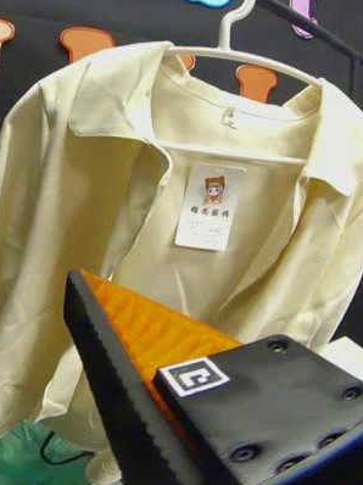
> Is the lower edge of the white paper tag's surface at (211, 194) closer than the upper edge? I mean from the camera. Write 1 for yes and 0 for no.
0
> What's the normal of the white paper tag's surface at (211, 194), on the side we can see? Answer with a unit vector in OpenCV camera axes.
[0.01, 0.36, -0.93]
